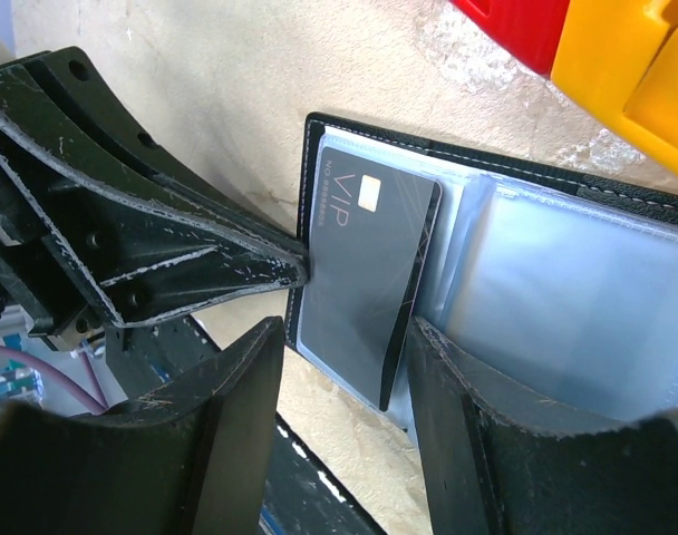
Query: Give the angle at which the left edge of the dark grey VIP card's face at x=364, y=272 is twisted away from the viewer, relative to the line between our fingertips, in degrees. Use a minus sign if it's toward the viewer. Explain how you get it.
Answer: Normal (right, down, forward): x=-0.73, y=0.17, z=-0.66
Line between the fingertips: x=1.00, y=0.00, z=-0.02
Result: 46
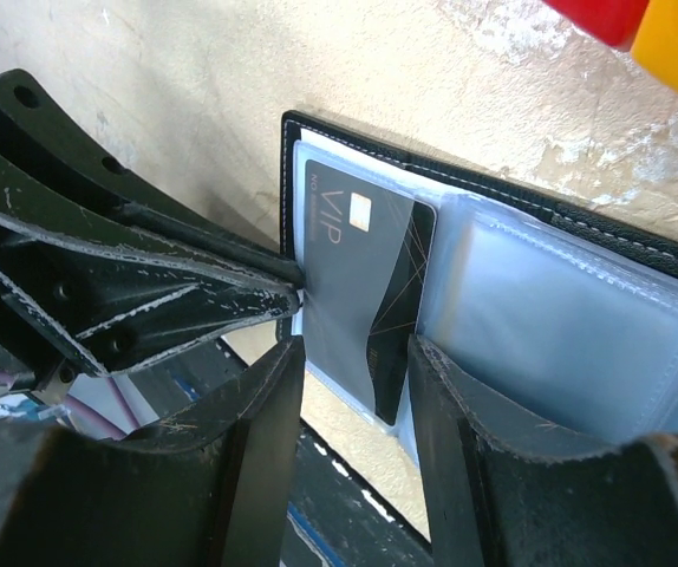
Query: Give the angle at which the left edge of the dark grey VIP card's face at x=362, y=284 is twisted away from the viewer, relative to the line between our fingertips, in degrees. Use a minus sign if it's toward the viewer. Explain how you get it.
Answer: Normal (right, down, forward): x=-0.70, y=0.31, z=-0.65
Line between the fingertips: x=1.00, y=0.00, z=-0.04
Result: 42
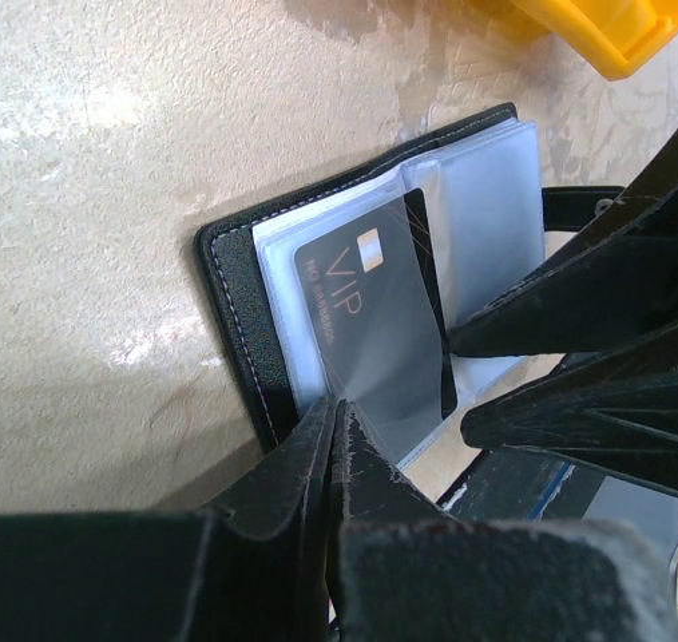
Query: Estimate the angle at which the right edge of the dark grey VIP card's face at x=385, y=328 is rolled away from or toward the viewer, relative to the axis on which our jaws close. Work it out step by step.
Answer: Normal (right, down, forward): x=0.67, y=0.17, z=-0.73
Line between the fingertips: x=1.00, y=0.00, z=-0.03
Result: away by 44 deg
